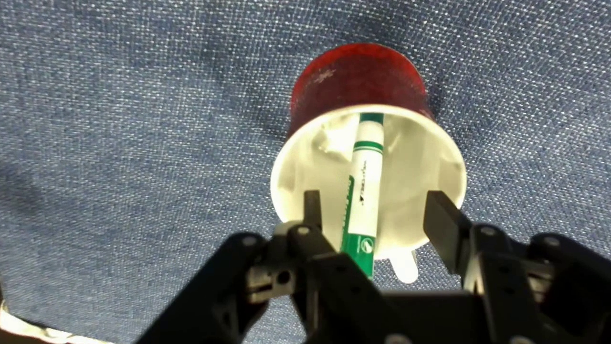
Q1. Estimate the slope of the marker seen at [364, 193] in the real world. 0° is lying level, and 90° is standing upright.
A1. 53 degrees

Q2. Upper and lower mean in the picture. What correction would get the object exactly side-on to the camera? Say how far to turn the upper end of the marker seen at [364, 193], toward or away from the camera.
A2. Turn it toward the camera by 16 degrees

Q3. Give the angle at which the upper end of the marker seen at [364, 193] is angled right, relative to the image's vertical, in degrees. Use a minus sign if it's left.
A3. 6

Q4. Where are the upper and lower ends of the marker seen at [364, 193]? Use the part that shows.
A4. [373, 113] and [355, 275]

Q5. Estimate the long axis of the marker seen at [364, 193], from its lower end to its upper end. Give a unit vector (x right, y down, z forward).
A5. [0.16, -0.94, 0.30]

